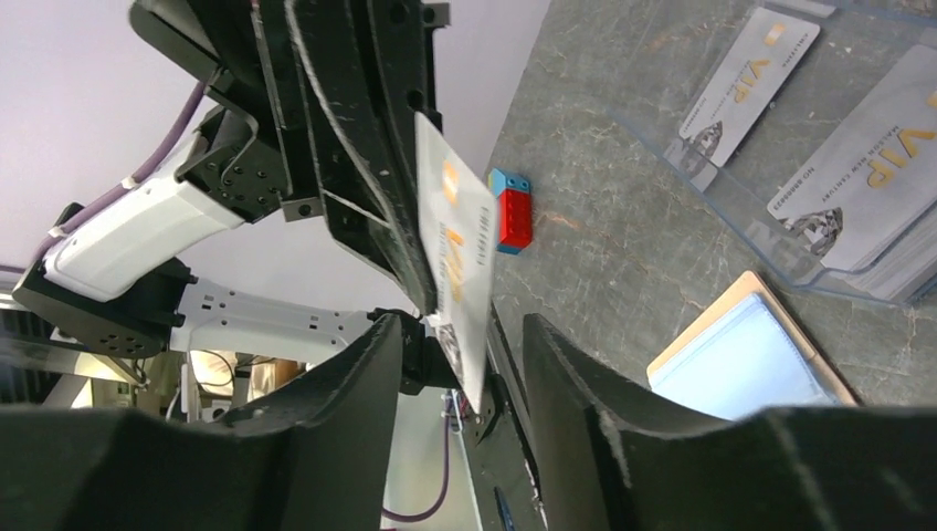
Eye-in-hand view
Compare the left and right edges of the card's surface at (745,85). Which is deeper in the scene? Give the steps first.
Normal (right, down, forward): (-0.92, -0.18, -0.34)
Result: Left
